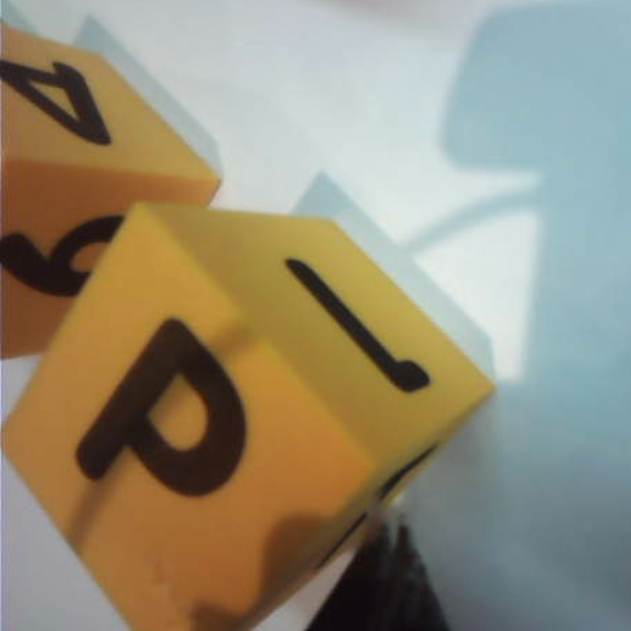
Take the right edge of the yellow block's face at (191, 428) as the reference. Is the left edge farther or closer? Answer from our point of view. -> farther
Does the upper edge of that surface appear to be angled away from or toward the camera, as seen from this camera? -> toward
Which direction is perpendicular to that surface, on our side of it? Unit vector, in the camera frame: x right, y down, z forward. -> [-0.54, 0.08, -0.84]
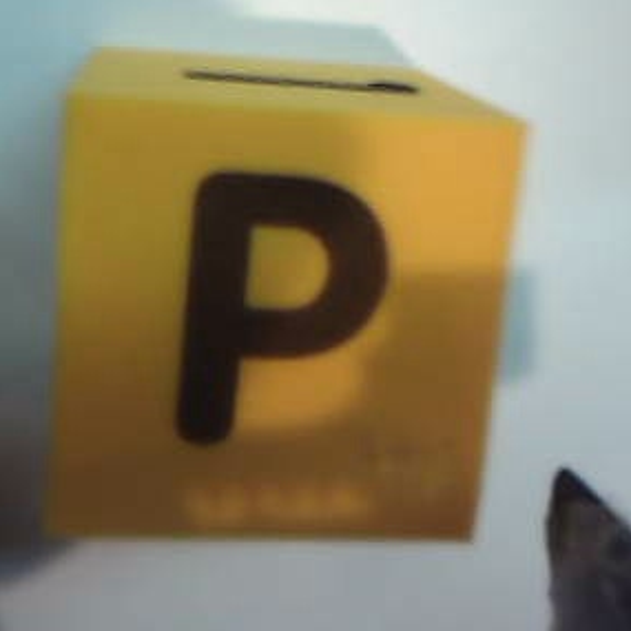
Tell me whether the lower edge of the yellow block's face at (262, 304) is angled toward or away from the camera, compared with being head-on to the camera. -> away
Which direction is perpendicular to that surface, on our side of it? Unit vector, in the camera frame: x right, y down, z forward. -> [0.15, 0.35, -0.93]
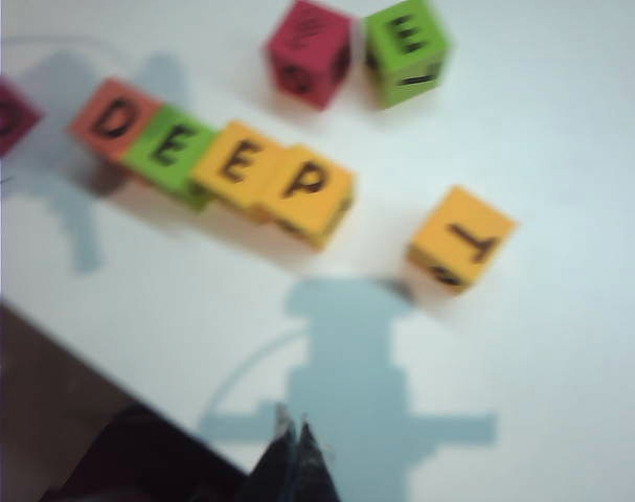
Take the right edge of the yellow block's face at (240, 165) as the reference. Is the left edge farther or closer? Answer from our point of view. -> farther
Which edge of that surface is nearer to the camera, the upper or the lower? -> lower
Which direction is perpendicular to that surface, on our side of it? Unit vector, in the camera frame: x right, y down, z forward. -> [-0.10, -0.25, -0.96]
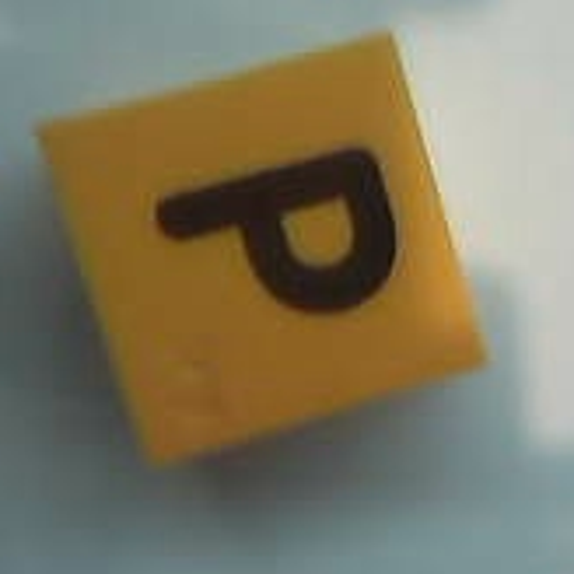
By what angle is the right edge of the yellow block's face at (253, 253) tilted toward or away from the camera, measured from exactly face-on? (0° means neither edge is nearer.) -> 0 degrees
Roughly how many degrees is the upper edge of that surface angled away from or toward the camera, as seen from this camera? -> 3 degrees toward
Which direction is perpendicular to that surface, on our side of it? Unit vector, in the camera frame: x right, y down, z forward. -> [0.02, 0.07, -1.00]
